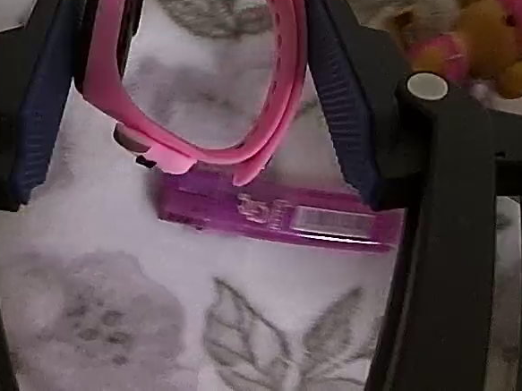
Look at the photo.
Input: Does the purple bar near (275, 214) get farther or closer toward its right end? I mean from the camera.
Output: Farther
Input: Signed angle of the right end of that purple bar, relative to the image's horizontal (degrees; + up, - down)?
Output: -9
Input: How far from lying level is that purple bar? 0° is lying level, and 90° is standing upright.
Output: 2°
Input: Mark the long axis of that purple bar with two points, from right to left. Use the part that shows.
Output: (401, 228) and (151, 188)
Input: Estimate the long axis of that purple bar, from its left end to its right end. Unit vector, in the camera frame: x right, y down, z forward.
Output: [0.95, 0.20, 0.22]
